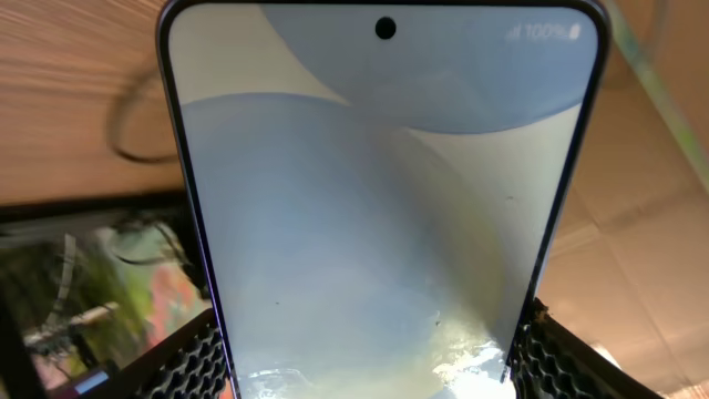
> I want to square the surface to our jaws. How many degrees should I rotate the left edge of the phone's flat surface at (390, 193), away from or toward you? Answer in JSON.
{"turn": "none", "degrees": 0}
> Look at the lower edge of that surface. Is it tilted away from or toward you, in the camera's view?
away
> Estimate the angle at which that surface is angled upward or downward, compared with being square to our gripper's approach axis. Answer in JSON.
{"direction": "none", "degrees": 0}
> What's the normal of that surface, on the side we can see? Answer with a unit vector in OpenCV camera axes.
[0.00, 0.43, -0.90]
